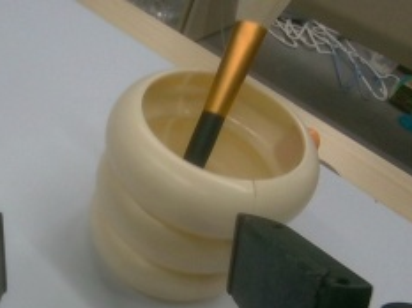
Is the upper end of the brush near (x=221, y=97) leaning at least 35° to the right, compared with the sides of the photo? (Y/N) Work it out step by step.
Ends: upper (x=252, y=22); lower (x=193, y=164)
Result: N
